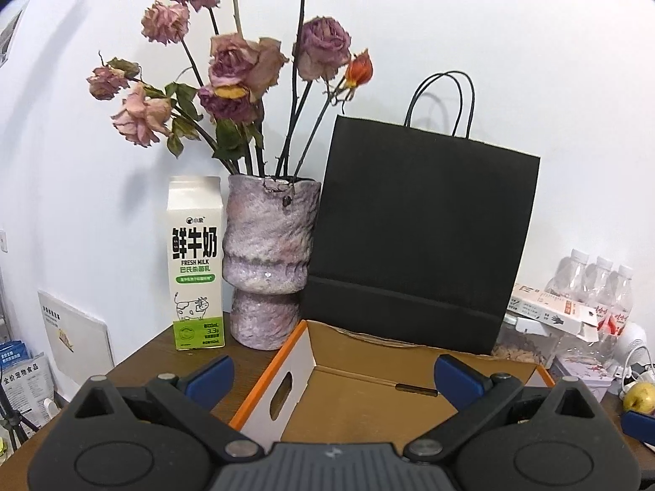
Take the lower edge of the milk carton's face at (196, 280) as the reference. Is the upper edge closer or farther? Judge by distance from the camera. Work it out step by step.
Normal (right, down, forward): (0.43, 0.24, -0.87)
Result: Closer.
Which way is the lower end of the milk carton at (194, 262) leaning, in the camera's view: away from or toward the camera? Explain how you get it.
Ends: lower (200, 348); upper (195, 176)
Axis, upper to lower (right, down, forward): (-0.09, 0.98, 0.19)
Result: Away from the camera.
